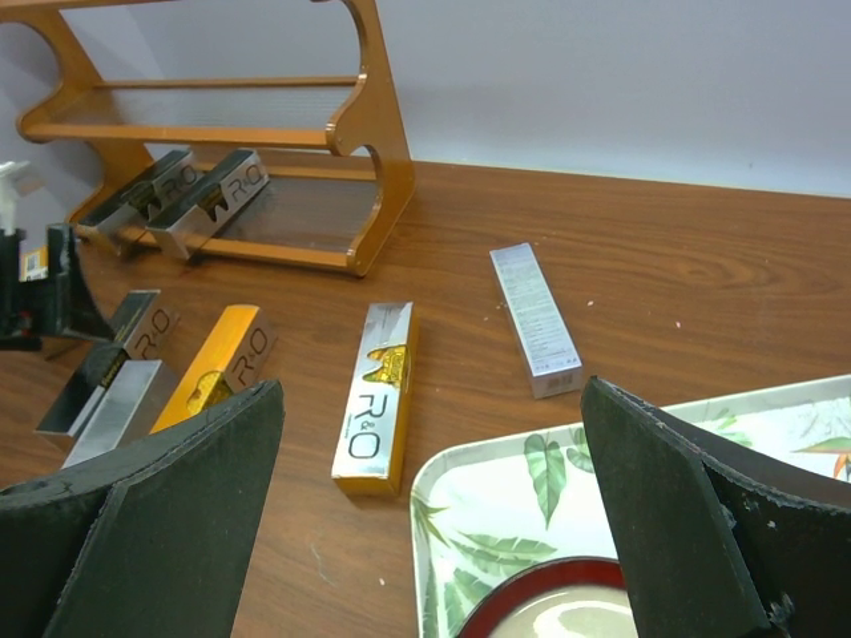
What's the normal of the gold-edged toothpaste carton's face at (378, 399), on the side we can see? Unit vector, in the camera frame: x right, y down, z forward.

x=-0.18, y=-0.65, z=-0.74

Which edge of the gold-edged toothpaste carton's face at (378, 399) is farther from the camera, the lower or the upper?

Upper.

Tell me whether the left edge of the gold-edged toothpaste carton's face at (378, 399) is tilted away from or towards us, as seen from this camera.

Away.

